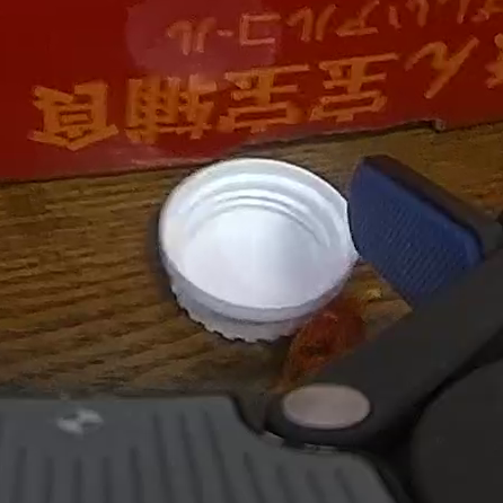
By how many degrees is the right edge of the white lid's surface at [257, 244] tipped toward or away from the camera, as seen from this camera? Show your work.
Normal (right, down, forward): (0.10, -0.58, -0.81)
Result: Away by 7°

